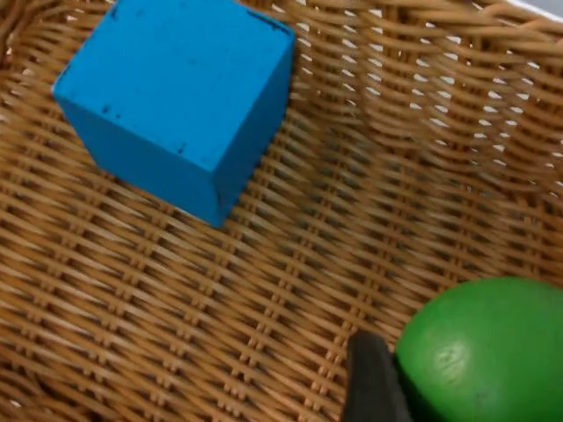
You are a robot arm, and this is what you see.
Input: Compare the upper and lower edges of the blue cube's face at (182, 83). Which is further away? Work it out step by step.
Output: Normal (right, down, forward): (0.05, -0.30, -0.95)
Result: Upper.
